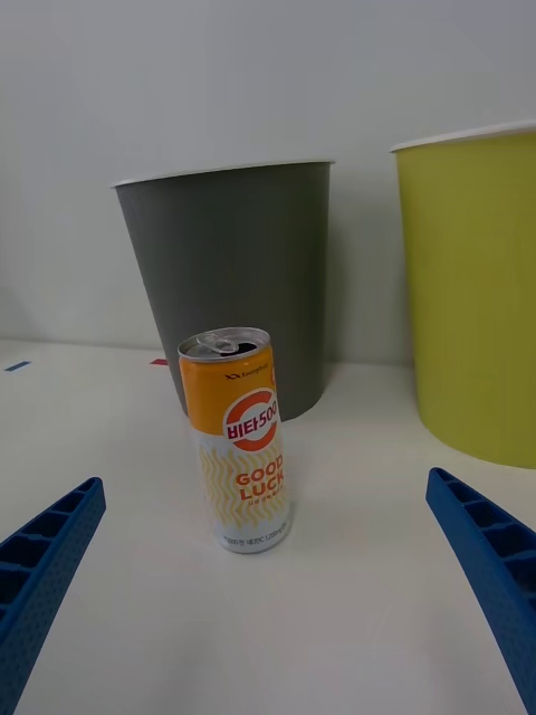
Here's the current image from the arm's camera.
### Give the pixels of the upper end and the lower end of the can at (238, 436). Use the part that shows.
(223, 328) and (254, 552)

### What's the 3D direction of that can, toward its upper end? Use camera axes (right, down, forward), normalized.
x=-0.09, y=-0.93, z=-0.36

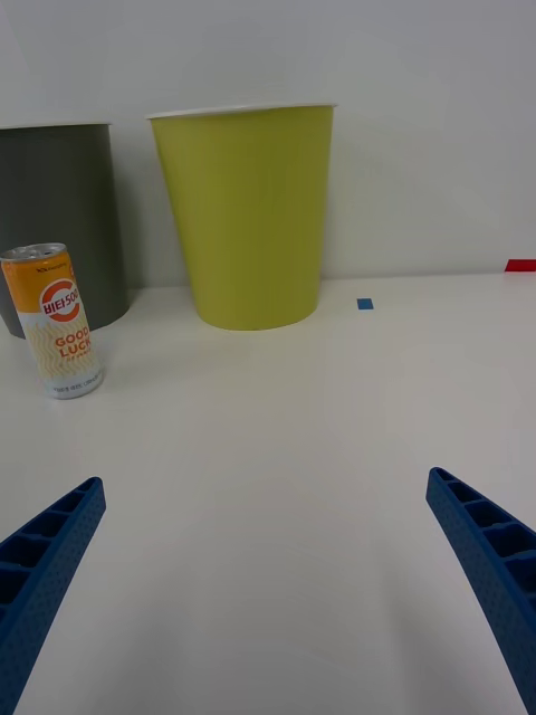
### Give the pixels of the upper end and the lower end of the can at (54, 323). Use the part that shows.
(32, 244) and (75, 397)

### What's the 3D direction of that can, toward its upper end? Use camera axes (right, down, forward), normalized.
x=-0.03, y=-0.88, z=-0.48

